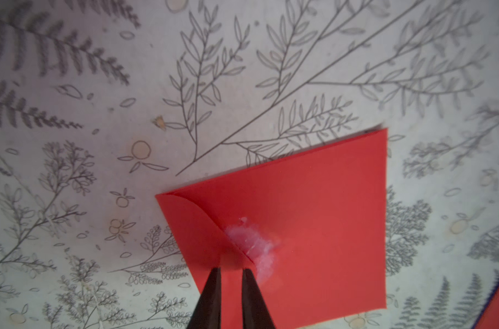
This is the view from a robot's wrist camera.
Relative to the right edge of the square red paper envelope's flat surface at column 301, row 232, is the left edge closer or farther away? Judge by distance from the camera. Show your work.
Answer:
Normal (right, down, forward): x=0.10, y=0.30, z=-0.95
Result: Closer
